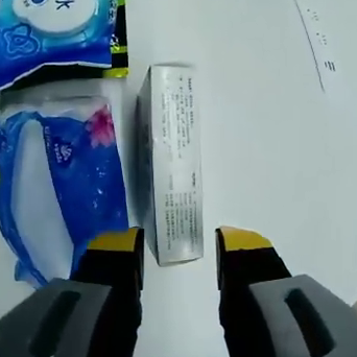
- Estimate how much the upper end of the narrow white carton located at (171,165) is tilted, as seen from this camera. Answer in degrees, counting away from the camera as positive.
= -2
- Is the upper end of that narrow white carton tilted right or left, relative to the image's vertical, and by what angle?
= left by 3°
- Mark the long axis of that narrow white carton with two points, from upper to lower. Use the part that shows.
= (166,64) and (177,265)
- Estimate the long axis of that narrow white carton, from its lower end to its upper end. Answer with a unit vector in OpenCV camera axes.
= [-0.05, -0.99, -0.09]
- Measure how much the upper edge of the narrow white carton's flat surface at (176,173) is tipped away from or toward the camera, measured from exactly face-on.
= toward the camera by 4°
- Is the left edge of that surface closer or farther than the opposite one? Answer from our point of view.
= closer
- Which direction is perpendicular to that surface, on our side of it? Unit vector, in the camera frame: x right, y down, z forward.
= [0.30, 0.09, -0.95]
